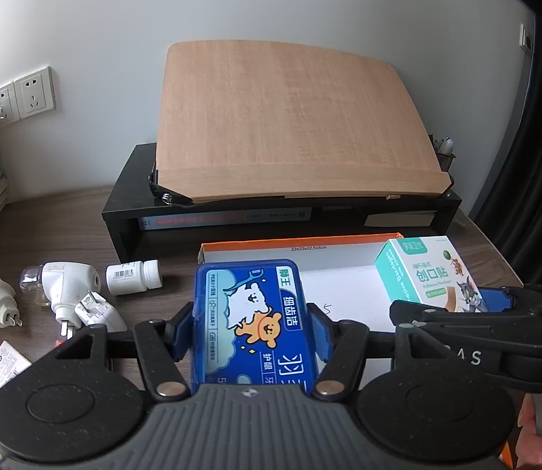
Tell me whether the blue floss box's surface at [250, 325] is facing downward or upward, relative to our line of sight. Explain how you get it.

Normal (right, down, forward): x=0.05, y=-0.68, z=-0.73
Result: Up.

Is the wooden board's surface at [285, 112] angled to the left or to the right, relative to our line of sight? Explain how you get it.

Normal (right, down, forward): x=0.19, y=-0.25, z=-0.95
Result: Right.

